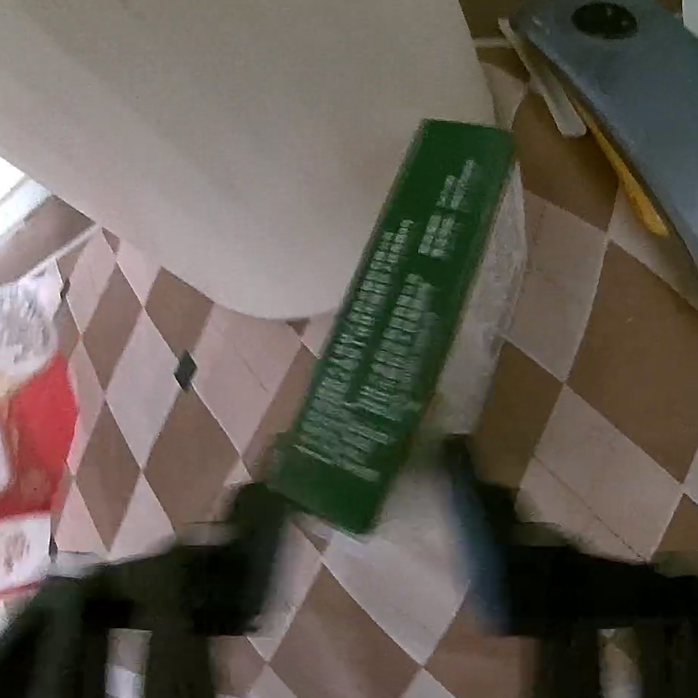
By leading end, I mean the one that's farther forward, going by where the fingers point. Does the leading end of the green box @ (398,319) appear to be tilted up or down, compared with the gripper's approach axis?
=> Up
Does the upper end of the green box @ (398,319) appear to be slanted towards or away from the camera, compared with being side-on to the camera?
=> Away from the camera
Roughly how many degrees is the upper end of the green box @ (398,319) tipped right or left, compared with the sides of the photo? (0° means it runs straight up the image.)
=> Right by 22 degrees
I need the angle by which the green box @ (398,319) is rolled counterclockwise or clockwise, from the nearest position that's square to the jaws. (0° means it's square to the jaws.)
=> Clockwise by 24 degrees
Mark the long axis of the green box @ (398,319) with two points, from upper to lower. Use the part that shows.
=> (476,120) and (316,518)
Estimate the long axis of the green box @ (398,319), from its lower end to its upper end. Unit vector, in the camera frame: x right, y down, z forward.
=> x=0.38, y=-0.92, z=0.11
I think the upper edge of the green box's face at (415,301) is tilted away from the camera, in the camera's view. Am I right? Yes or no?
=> Yes
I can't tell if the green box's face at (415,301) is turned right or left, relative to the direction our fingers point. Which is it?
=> Left
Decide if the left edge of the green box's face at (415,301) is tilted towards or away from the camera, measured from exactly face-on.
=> Away from the camera
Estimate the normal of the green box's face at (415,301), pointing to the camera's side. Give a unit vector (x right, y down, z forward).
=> x=-0.33, y=-0.23, z=-0.91
